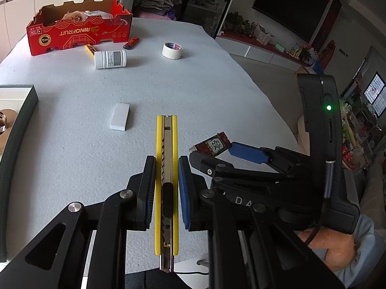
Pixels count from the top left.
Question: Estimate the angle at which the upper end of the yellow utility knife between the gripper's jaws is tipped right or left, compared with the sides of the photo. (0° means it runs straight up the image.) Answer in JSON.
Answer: {"direction": "none", "degrees": 0}

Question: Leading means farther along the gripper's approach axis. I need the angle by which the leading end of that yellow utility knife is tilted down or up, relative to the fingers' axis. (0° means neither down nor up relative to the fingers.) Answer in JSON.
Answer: {"direction": "up", "degrees": 45}

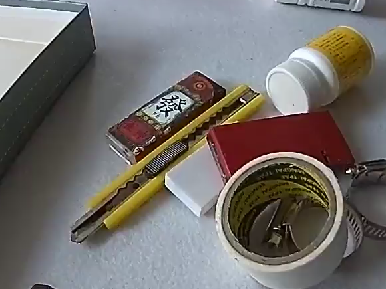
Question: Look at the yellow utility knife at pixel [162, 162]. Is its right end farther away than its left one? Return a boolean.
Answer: true

